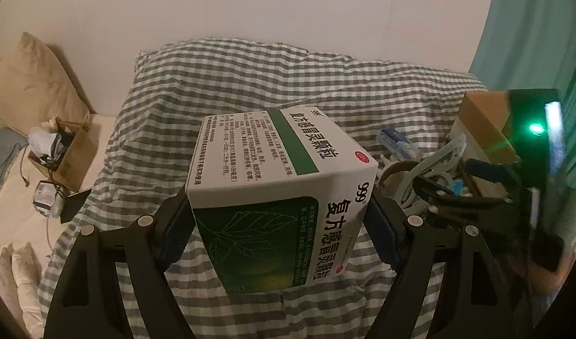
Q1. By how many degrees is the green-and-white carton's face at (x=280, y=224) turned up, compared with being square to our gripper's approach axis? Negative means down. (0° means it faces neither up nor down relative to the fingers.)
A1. -4

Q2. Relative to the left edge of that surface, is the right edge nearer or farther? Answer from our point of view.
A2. Farther

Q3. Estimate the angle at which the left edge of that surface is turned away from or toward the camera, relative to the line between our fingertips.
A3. Toward the camera by 11°

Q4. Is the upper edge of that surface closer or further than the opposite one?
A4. Closer

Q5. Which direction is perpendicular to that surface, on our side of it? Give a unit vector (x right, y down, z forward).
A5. x=0.22, y=0.54, z=-0.81

